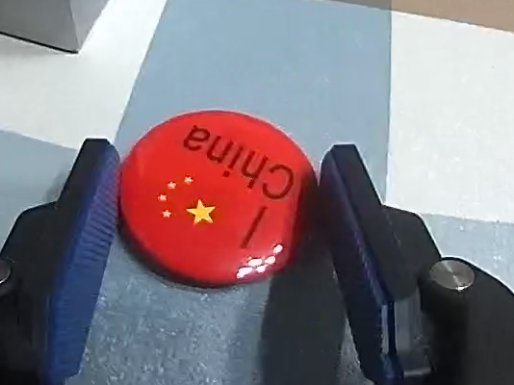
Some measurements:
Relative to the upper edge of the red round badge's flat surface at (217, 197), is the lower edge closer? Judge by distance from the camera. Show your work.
Normal (right, down, forward): [0.08, -0.41, -0.91]
Result: Yes
